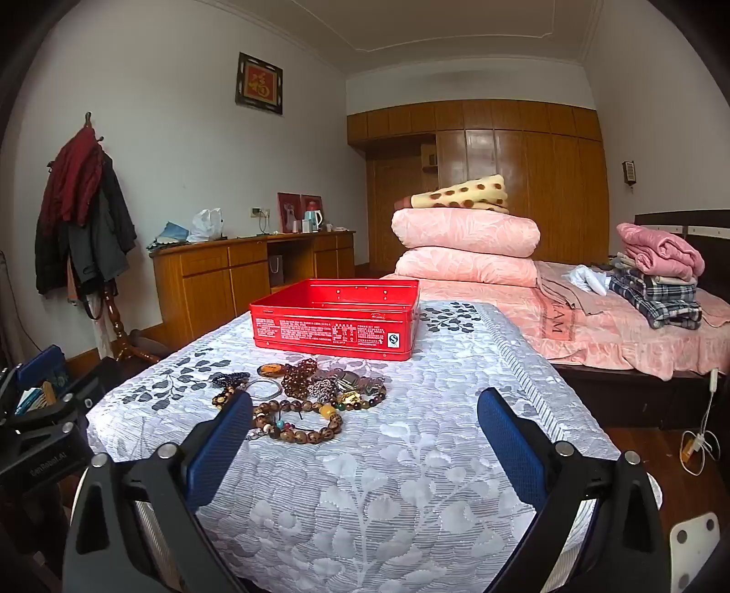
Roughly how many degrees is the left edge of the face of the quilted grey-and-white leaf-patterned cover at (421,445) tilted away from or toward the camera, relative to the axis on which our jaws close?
away by 3 deg
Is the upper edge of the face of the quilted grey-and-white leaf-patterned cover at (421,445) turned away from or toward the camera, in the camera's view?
away
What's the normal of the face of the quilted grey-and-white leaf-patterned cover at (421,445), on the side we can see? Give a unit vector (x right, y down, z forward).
[-0.05, -0.98, -0.21]
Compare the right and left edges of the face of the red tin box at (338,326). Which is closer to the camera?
right
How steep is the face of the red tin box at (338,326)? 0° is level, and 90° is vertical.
89 deg
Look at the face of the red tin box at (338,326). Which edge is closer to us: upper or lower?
upper
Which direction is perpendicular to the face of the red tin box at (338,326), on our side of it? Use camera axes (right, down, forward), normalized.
[-0.24, 0.22, -0.95]
